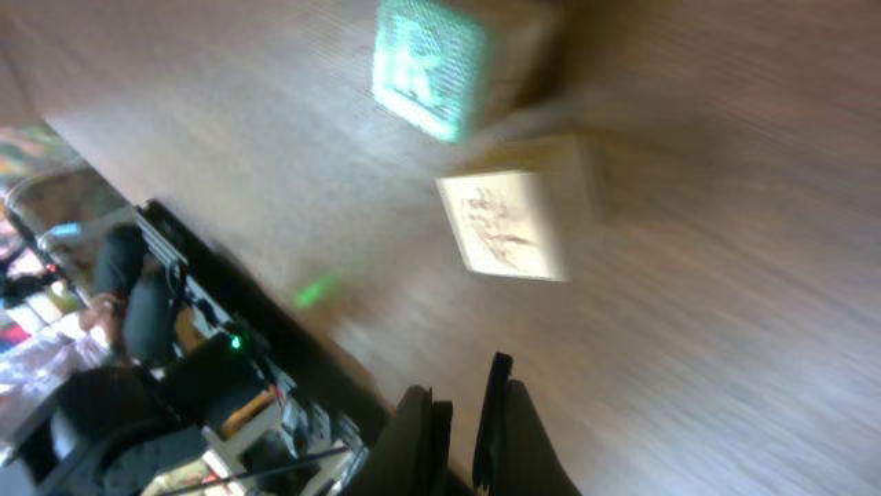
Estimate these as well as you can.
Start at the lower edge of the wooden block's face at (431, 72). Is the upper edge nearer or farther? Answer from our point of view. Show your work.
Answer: Normal (right, down, forward): x=-0.57, y=0.49, z=-0.66
Result: nearer
